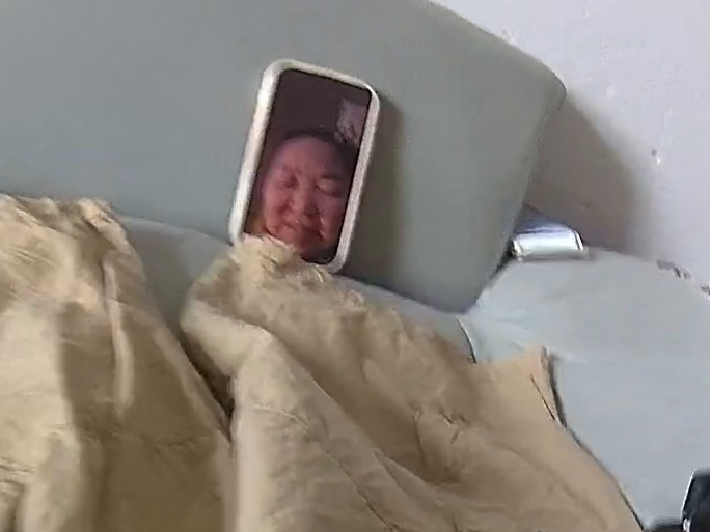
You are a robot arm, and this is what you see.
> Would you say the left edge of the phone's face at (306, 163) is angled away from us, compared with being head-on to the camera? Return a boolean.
false
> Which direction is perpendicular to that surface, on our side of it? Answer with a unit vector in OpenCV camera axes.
x=0.31, y=-0.06, z=-0.95
